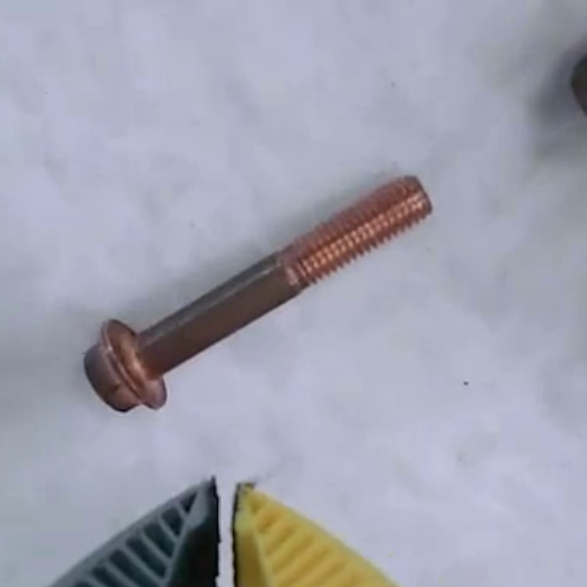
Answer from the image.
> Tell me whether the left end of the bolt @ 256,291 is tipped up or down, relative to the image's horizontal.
Down.
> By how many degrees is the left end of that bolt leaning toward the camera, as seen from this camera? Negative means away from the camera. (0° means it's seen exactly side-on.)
-7
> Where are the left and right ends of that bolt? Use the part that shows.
94,390 and 423,188
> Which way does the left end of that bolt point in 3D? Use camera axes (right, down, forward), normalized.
x=-0.85, y=0.51, z=0.08
